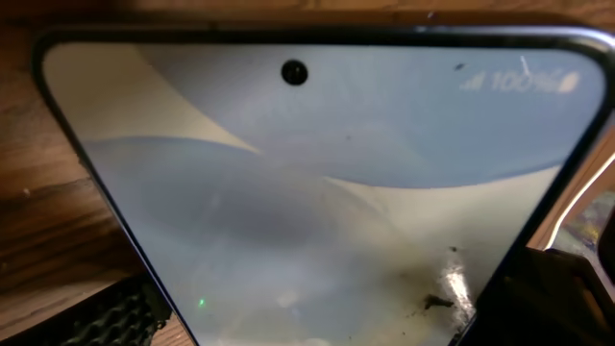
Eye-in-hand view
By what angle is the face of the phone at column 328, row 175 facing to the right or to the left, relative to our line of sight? 3° to the left.
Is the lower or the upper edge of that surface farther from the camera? The lower edge.
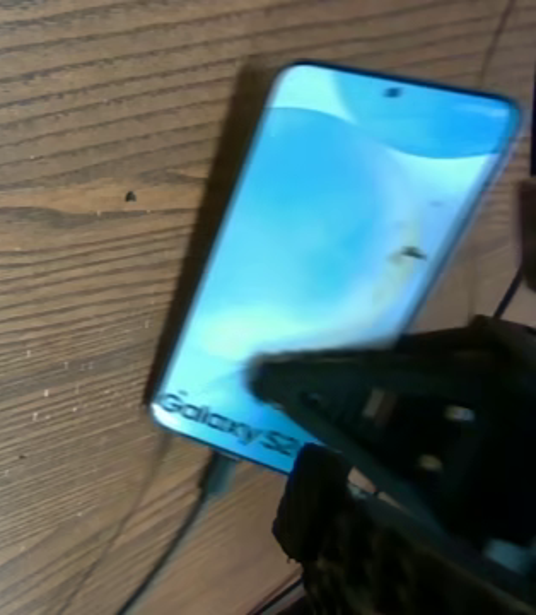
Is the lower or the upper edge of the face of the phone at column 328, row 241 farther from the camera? The lower edge.
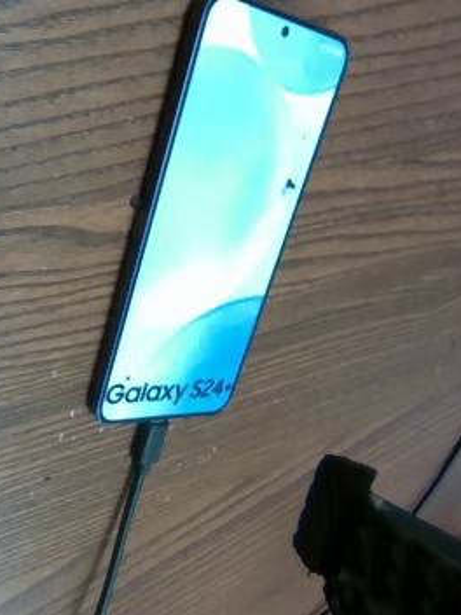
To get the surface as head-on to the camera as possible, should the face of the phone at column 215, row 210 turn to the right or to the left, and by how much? Turn it 45° to the left.
